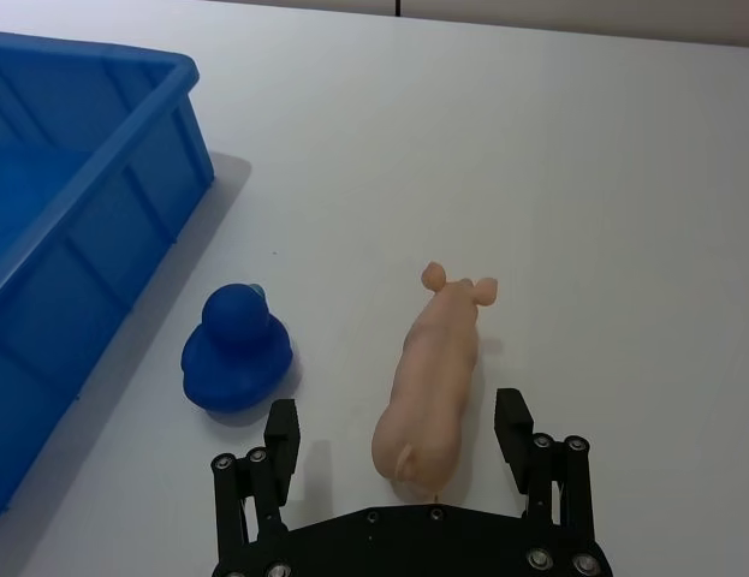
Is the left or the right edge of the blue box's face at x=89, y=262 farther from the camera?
Right.
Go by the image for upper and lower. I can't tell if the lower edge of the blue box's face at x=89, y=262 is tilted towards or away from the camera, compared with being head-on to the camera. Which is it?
Away.
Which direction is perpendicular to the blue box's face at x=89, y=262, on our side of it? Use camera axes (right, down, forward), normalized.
x=0.97, y=0.22, z=-0.07
